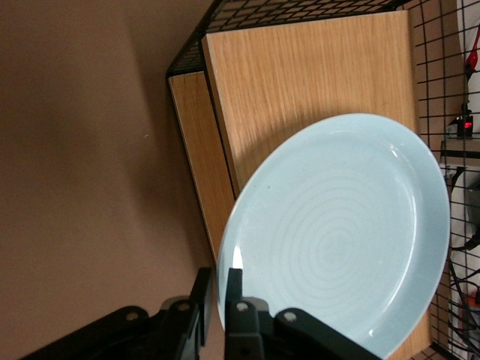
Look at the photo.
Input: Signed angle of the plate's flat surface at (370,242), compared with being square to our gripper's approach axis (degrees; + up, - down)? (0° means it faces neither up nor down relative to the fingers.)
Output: -3
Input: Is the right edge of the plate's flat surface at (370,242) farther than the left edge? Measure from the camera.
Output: Yep.
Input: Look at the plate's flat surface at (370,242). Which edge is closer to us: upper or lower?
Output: The upper edge.
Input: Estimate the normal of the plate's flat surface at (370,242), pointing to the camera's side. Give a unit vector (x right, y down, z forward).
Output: (0.27, 0.15, -0.95)
